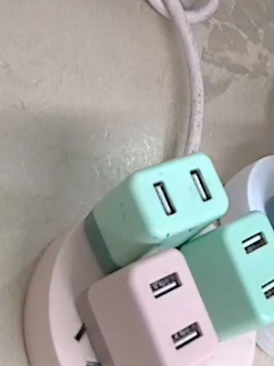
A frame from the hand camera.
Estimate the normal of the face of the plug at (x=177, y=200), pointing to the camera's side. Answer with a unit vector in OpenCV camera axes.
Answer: (0.45, -0.38, -0.80)
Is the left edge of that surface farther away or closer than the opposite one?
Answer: Closer.
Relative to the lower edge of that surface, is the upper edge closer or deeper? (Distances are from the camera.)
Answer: Deeper.
